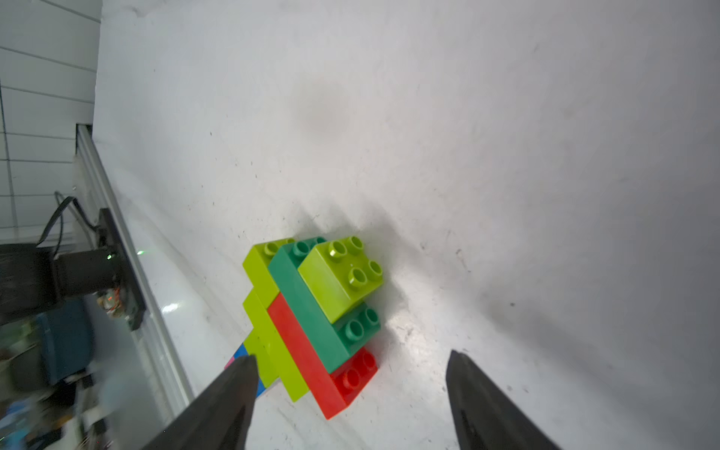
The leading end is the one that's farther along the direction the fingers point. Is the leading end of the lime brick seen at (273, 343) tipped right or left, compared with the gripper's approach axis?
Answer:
Left
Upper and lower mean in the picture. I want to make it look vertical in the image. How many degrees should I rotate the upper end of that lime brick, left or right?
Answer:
Turn it right by 28 degrees
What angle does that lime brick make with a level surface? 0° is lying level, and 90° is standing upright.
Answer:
1 degree
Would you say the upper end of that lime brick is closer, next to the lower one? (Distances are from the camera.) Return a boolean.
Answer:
False
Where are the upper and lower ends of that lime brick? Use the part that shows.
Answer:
(246, 293) and (301, 396)
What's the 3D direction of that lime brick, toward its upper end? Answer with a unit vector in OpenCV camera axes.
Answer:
(-0.61, -0.74, 0.28)
